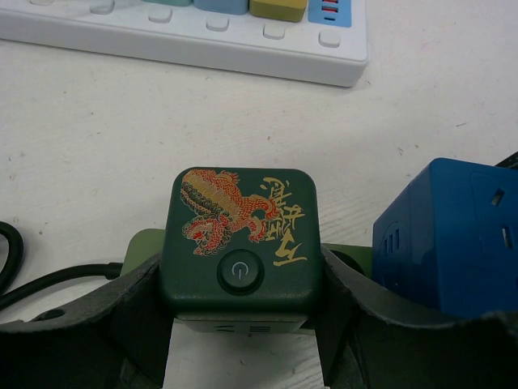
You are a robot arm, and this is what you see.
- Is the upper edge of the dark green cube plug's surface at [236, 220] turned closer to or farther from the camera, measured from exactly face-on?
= farther
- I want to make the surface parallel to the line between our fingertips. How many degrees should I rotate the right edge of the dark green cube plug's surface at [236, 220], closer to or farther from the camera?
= turn it 2° closer to the camera
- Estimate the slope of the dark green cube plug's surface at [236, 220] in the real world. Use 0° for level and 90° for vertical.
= 7°
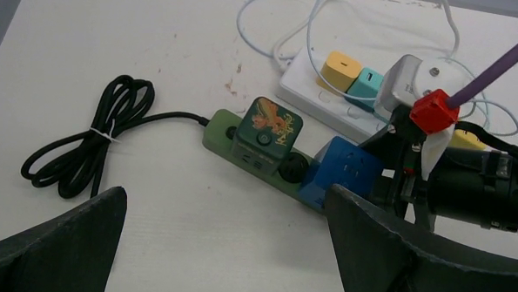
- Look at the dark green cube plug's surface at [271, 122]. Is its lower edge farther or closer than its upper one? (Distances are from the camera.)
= closer
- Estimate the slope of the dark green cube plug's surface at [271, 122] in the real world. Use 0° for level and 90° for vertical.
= 6°
